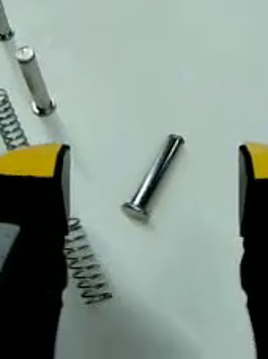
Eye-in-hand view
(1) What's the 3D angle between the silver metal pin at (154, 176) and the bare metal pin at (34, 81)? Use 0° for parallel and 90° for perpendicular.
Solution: 86 deg
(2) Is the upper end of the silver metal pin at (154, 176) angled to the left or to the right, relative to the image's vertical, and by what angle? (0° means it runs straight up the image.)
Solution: 30 deg right
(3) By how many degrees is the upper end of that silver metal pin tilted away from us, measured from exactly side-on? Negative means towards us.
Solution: 24
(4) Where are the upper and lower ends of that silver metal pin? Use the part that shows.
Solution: (177, 135) and (131, 216)
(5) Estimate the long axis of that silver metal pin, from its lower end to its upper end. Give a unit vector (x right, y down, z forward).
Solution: [0.47, -0.80, 0.37]
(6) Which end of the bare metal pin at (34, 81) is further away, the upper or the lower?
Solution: Lower
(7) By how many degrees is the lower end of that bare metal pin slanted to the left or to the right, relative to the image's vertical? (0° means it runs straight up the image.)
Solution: 20 deg right
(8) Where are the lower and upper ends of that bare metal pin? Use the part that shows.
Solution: (48, 115) and (22, 46)
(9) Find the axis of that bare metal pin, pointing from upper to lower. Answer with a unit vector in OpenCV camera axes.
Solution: [0.02, 0.35, 0.94]
